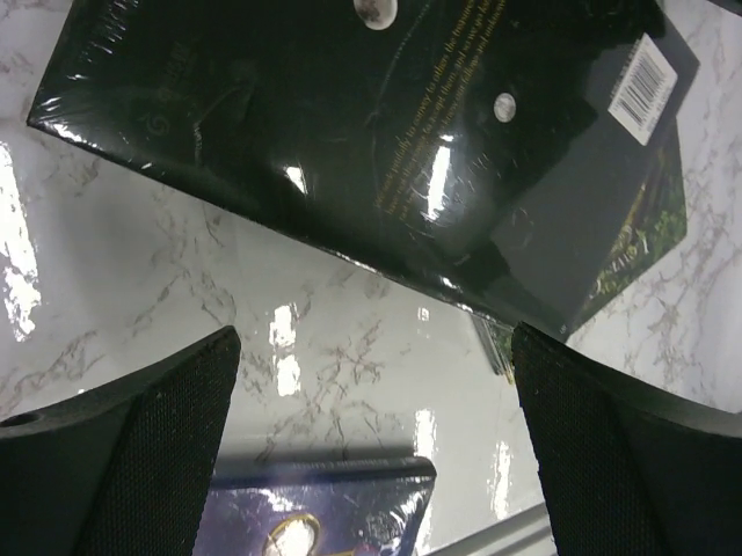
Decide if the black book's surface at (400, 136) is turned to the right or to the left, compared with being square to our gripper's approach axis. To the right
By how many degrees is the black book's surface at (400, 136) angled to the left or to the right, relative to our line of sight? 29 degrees to the right
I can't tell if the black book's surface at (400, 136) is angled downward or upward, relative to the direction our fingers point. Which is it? Upward
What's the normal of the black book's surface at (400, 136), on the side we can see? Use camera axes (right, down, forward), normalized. x=0.44, y=0.25, z=-0.86
